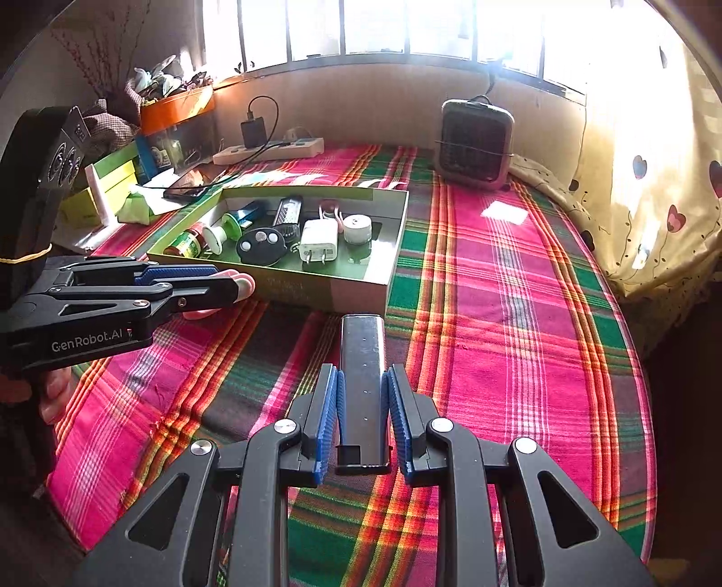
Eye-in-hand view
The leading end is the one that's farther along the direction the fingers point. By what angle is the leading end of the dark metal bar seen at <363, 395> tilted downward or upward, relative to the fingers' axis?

Up by 37 degrees

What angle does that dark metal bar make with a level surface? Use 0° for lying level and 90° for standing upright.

5 degrees

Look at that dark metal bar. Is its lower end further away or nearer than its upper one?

Nearer

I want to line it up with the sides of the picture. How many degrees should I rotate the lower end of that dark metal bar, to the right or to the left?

0 degrees

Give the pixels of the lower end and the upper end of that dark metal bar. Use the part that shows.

<364, 474> and <363, 314>

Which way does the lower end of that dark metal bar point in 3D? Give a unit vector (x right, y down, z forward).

x=0.00, y=0.76, z=-0.65

